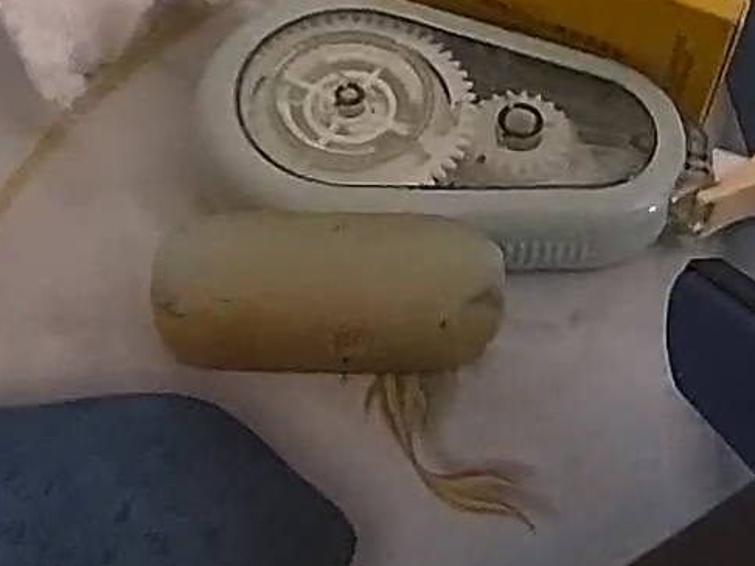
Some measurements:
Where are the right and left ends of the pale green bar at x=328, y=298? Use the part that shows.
x=506, y=309 and x=150, y=282
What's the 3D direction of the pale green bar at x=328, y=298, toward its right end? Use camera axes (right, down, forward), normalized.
(0.99, 0.07, 0.07)
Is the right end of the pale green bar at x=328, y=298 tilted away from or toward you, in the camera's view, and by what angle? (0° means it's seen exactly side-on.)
away by 2 degrees
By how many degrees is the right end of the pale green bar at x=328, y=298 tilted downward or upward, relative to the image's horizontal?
down by 4 degrees
